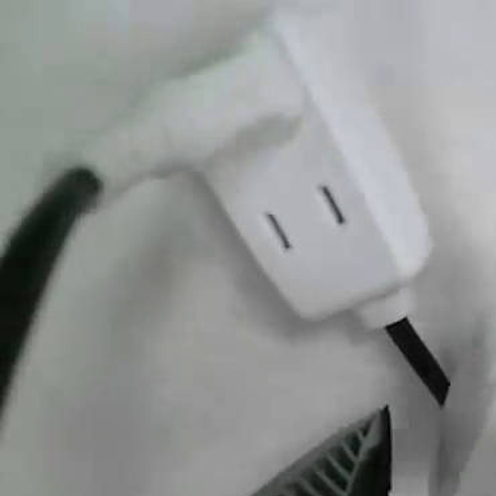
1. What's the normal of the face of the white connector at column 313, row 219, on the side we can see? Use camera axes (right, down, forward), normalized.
(-0.39, 0.32, -0.87)
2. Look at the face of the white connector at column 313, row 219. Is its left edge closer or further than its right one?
Further.
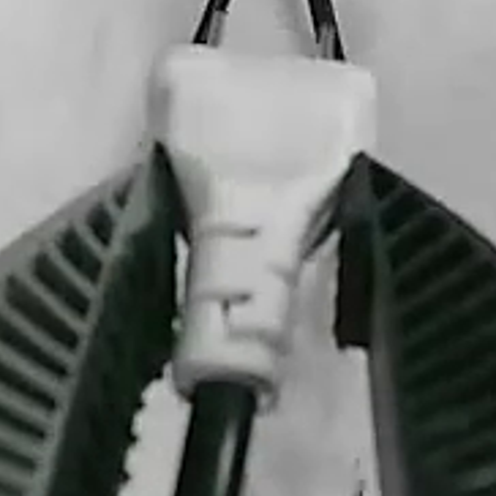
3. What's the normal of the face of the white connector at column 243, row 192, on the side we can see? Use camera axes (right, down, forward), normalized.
(0.06, -0.42, -0.91)
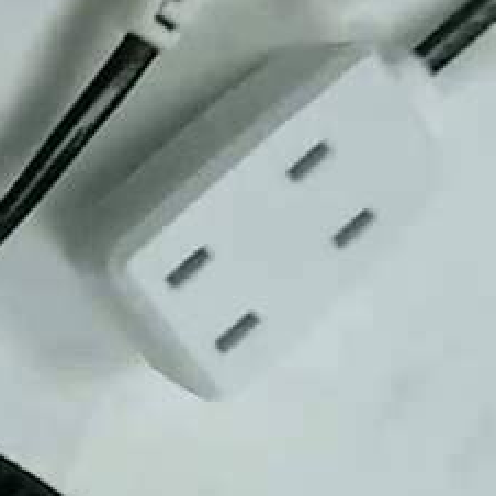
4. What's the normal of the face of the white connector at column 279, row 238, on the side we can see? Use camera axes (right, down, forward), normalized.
(0.48, 0.11, -0.87)
